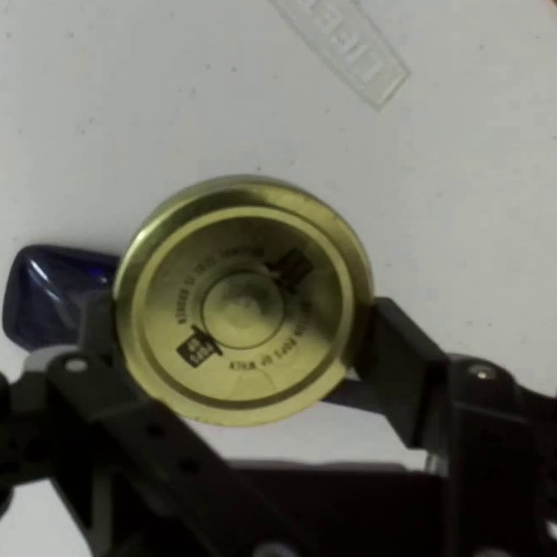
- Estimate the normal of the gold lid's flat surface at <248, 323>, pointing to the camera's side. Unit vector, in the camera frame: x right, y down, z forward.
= [0.18, 0.23, -0.96]
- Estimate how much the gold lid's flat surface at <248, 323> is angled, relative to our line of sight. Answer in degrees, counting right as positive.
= 8
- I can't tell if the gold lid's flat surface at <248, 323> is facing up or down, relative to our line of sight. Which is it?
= down
